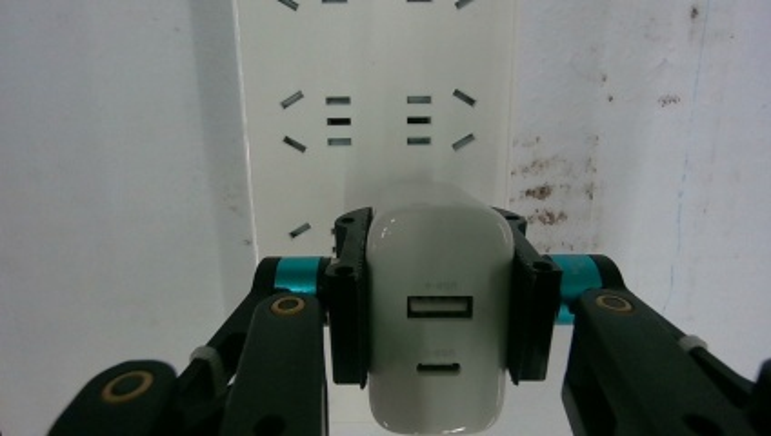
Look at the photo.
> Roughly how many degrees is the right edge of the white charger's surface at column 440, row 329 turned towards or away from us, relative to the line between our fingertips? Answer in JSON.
{"direction": "none", "degrees": 0}
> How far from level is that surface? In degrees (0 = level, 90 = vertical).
3 degrees
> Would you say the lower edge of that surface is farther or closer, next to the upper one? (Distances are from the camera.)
farther
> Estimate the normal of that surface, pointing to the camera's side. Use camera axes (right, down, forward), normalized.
(0.00, 0.18, -0.98)
